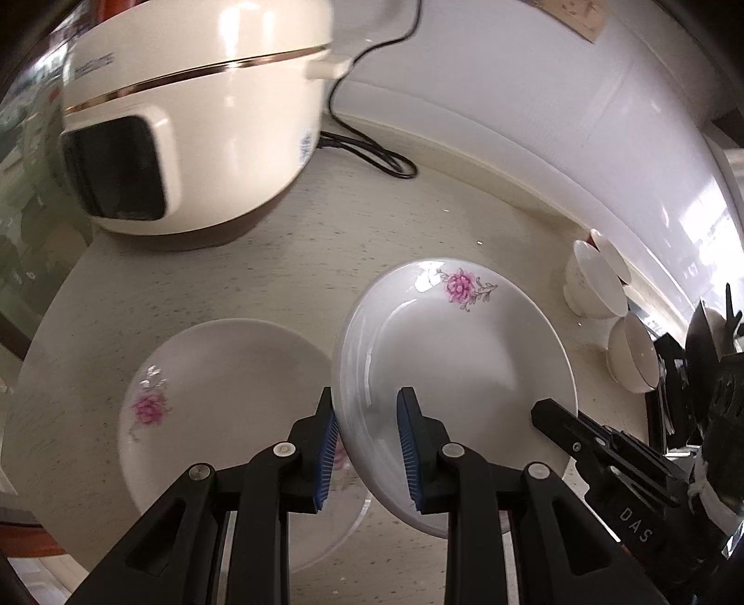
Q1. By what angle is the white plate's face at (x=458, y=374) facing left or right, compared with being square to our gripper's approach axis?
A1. 13 degrees right

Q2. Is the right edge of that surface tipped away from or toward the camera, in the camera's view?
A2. Away from the camera

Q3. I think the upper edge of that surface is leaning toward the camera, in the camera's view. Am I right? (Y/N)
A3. N

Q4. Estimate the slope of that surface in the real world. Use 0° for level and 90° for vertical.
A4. 9 degrees

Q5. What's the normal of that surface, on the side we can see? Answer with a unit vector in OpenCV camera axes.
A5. (0.21, -0.41, -0.89)

